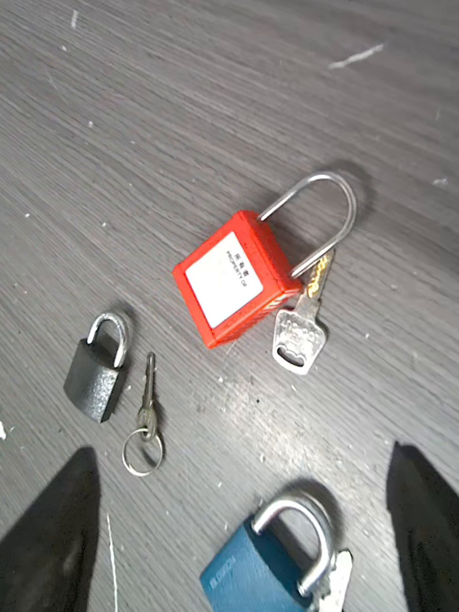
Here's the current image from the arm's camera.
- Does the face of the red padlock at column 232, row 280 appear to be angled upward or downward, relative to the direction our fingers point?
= Up.
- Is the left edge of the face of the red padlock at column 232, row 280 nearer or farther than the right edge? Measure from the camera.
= Farther.
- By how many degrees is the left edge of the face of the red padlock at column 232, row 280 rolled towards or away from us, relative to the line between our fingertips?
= 29° away.
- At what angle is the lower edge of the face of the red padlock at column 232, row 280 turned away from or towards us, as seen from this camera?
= 2° away.
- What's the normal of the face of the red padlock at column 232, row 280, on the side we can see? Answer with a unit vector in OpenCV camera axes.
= [-0.52, 0.08, -0.85]
